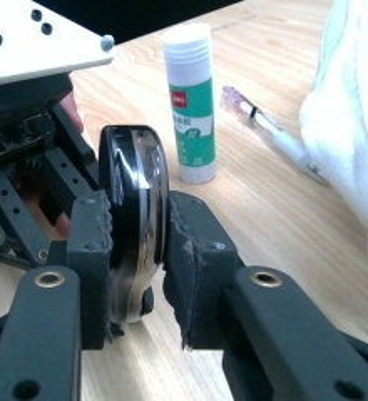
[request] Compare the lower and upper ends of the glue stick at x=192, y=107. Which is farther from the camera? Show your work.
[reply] Ends: upper x=185, y=25; lower x=198, y=183
Axis, lower to upper (right, down, forward): [-0.09, -0.75, -0.65]
Result: lower
